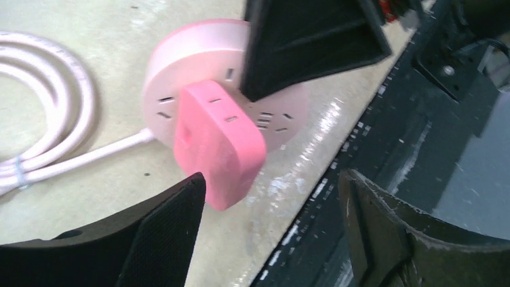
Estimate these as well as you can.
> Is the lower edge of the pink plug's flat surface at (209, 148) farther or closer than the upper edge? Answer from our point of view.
Farther
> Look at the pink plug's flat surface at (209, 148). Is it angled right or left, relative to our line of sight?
Left
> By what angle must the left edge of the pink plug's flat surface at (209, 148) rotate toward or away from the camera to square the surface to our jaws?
Turn it 42 degrees toward the camera
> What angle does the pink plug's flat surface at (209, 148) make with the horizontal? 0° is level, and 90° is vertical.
67 degrees
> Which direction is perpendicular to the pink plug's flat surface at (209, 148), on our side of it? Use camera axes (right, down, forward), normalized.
(-0.74, 0.38, -0.55)
